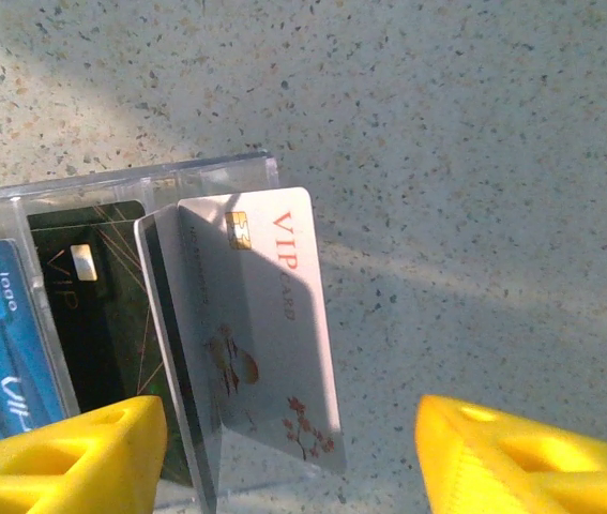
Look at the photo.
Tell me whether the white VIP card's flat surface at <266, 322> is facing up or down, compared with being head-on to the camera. down
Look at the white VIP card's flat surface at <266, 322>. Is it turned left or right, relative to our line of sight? left
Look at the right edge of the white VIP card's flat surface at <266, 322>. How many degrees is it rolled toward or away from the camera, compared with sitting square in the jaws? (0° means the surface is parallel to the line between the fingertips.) toward by 33 degrees
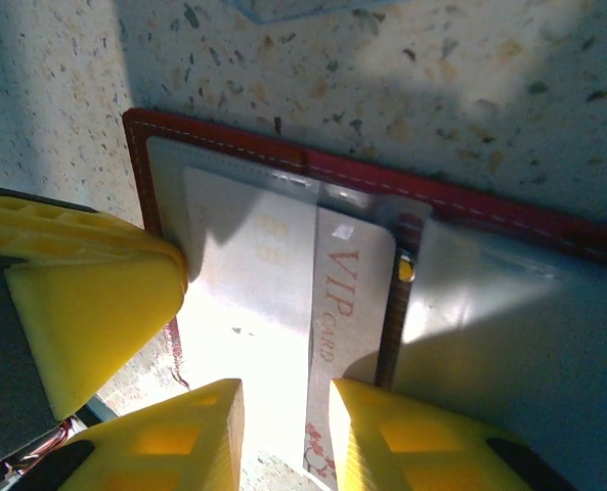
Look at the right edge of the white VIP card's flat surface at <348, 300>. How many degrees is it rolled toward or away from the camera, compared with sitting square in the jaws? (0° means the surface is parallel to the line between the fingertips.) toward by 38 degrees
